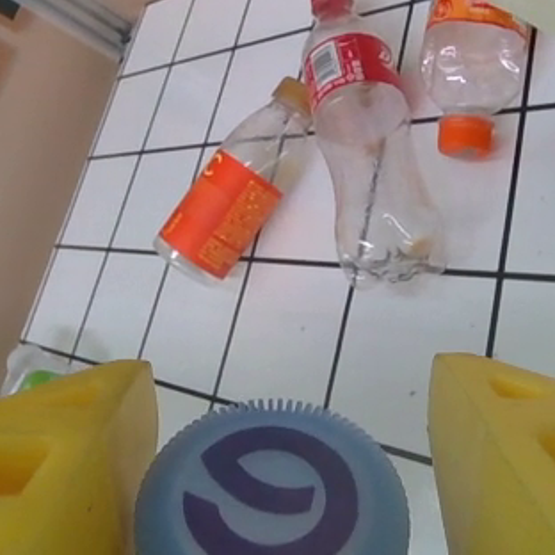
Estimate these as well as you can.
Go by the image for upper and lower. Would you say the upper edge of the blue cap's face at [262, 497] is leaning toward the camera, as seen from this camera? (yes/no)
no
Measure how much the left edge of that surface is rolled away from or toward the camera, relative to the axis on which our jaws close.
toward by 1°
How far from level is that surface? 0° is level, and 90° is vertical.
46°
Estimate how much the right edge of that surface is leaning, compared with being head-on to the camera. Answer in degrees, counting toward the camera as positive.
2
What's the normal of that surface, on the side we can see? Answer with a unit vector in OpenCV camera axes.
[-0.01, -0.72, -0.70]
